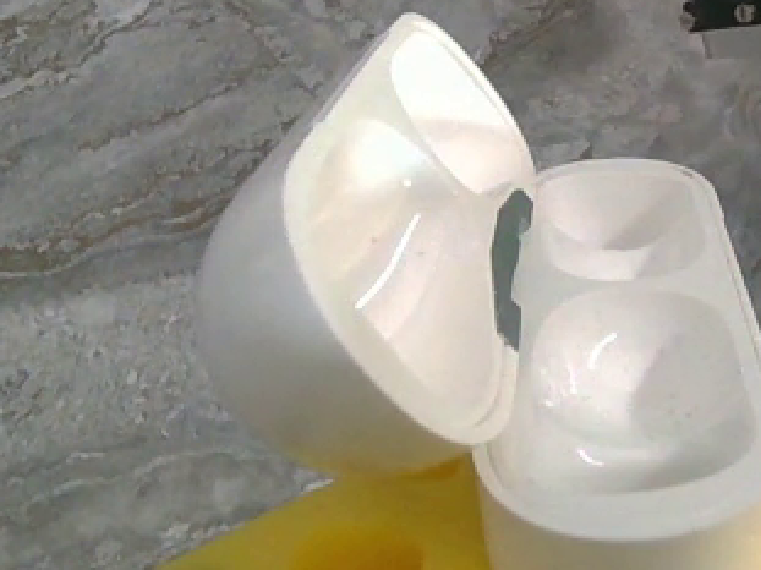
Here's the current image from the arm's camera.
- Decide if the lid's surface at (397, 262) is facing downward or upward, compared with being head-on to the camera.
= Upward
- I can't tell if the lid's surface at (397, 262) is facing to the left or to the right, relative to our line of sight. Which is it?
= To the right
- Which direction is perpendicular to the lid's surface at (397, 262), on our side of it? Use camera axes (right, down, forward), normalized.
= [0.62, -0.48, -0.62]
